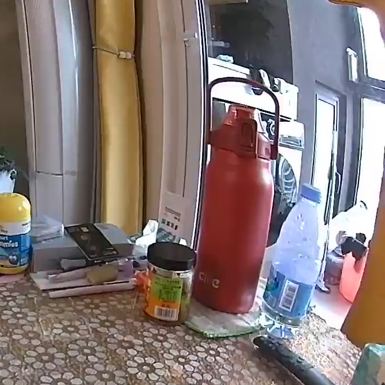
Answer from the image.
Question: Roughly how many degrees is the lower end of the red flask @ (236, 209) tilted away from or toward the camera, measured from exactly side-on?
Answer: away by 6 degrees

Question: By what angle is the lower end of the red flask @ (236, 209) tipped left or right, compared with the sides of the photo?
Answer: left by 5 degrees

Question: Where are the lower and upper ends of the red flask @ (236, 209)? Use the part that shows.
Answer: (221, 312) and (239, 104)

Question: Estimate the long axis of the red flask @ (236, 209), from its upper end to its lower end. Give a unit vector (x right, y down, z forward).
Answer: x=-0.11, y=0.99, z=0.09

